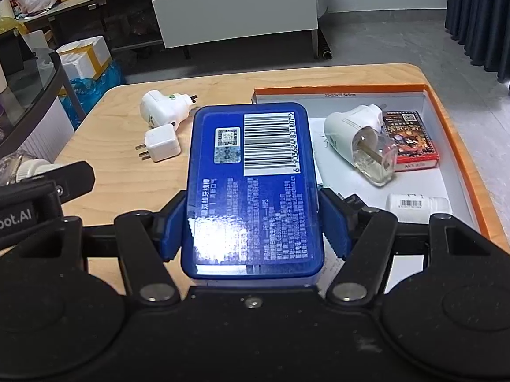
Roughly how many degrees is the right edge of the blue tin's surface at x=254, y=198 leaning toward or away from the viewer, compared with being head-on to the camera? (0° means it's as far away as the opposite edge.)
Toward the viewer by 4°.
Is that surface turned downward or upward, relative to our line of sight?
Upward.
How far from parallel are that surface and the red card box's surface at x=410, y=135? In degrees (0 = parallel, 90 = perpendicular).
15°.
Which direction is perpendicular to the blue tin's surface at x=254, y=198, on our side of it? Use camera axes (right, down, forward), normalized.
(-0.06, -0.43, -0.90)
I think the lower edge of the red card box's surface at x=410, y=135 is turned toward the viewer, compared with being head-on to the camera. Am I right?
Yep.
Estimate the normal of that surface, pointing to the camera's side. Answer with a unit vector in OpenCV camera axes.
(-0.13, -0.64, -0.76)
